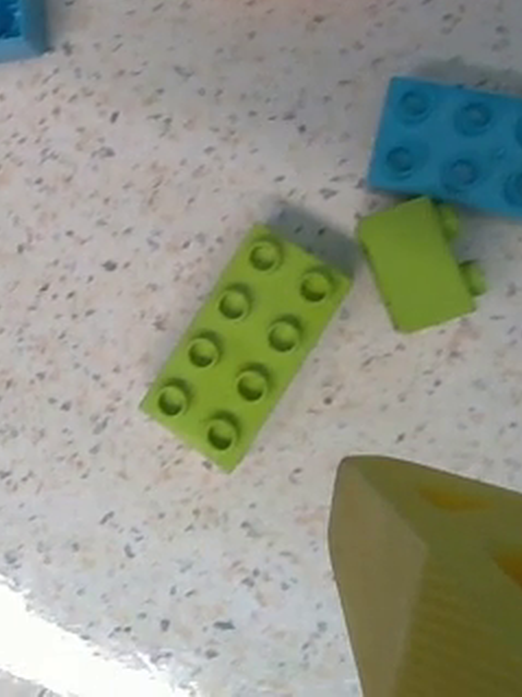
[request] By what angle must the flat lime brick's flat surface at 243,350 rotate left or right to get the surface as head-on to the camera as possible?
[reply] Turn it right by 6°
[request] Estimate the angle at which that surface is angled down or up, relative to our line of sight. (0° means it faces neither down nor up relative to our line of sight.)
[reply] Down by 2°
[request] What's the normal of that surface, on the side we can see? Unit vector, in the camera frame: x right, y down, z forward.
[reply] x=-0.09, y=0.04, z=-1.00
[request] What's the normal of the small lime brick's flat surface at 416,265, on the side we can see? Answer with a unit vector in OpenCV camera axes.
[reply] x=-0.10, y=0.05, z=-0.99
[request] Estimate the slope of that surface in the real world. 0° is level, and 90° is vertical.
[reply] 1°
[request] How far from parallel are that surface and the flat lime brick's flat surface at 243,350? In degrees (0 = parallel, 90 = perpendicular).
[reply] 1°
